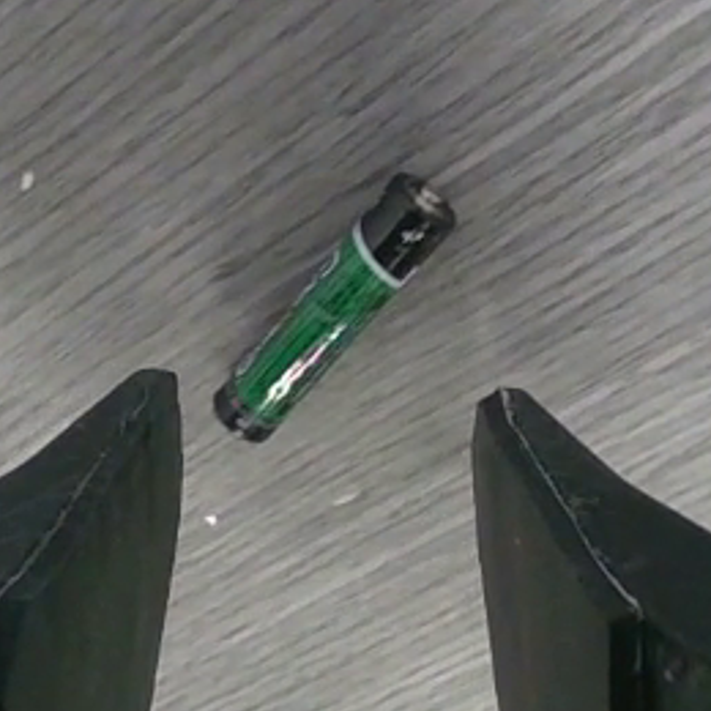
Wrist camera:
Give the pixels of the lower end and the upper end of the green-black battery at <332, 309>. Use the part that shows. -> <226, 426> and <438, 193>
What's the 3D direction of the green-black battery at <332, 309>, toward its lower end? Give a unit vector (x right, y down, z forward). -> [-0.62, 0.66, 0.41]
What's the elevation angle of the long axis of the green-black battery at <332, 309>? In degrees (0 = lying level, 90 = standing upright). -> 2°
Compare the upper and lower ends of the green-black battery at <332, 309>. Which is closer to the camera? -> the upper end
